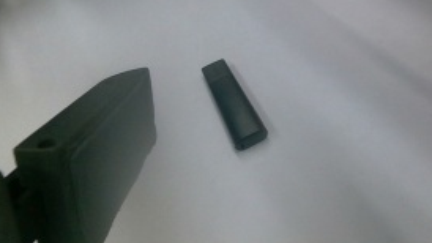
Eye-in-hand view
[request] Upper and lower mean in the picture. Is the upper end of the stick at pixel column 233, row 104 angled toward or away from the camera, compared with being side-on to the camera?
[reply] Away
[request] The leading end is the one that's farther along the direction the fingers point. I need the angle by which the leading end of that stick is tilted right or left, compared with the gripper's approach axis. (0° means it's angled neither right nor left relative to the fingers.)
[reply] 29 degrees left
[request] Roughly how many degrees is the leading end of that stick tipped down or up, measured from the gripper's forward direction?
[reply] 26 degrees up
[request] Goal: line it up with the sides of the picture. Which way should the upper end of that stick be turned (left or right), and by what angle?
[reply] Turn it 27 degrees right
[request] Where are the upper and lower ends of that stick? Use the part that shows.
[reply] column 212, row 63 and column 254, row 145
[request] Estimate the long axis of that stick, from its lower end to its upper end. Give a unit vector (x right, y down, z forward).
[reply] x=-0.33, y=-0.74, z=0.59
